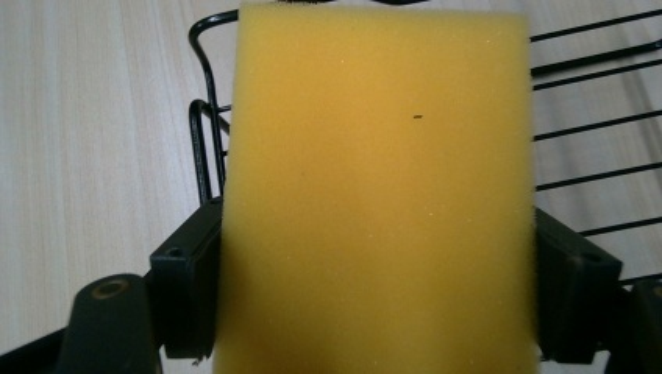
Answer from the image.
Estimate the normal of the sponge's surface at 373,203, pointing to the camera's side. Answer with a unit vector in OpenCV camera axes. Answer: x=0.01, y=-0.05, z=-1.00
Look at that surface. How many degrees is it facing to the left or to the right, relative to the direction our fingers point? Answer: 0 deg
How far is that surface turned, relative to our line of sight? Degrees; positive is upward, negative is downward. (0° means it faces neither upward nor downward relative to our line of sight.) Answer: 0
